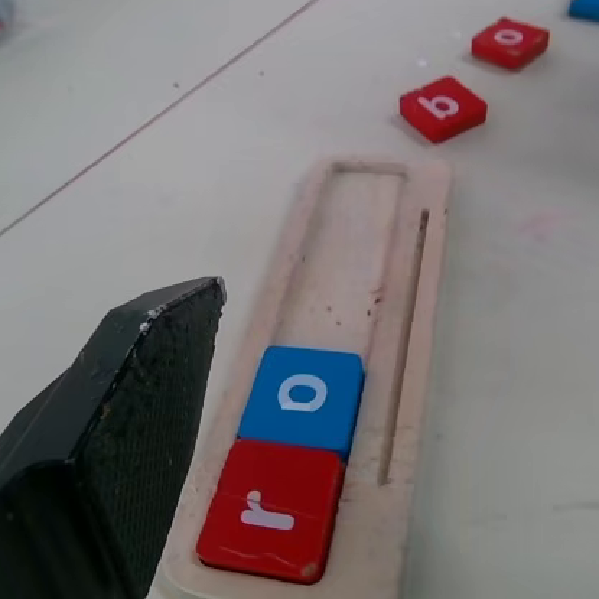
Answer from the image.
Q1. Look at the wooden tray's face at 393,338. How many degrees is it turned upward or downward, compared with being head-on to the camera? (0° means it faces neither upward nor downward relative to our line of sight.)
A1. Upward by 35 degrees

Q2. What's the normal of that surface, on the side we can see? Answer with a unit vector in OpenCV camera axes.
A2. (-0.15, -0.62, -0.77)

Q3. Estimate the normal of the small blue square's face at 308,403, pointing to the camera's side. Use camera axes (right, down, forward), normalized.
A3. (-0.14, -0.65, -0.75)

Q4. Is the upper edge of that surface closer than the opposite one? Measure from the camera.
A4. No

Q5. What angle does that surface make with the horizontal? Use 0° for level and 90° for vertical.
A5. 3 degrees

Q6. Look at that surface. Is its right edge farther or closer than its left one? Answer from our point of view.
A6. Closer

